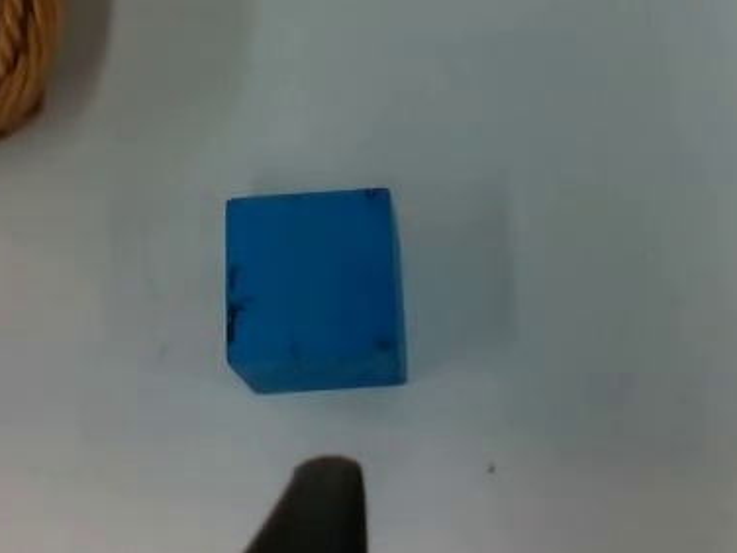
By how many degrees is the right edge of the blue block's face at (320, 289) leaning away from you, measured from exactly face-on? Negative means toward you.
-8
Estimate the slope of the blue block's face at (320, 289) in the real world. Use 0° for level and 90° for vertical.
0 deg
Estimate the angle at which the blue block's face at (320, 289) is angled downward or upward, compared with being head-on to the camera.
Up by 16 deg
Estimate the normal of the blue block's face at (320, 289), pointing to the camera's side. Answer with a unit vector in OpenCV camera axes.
(-0.09, -0.29, -0.95)
